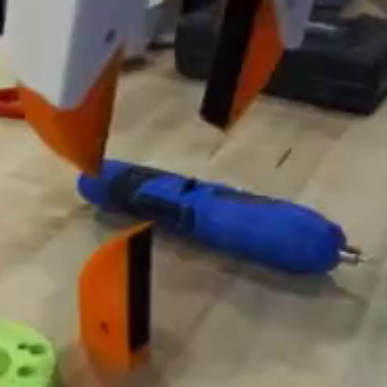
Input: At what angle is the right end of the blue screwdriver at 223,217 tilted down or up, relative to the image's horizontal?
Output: down by 17 degrees
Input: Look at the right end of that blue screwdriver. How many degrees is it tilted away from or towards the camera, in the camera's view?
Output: towards the camera by 25 degrees
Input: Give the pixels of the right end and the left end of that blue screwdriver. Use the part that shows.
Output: 366,262 and 79,173
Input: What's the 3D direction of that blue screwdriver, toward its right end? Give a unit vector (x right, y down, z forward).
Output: x=0.86, y=0.25, z=-0.45
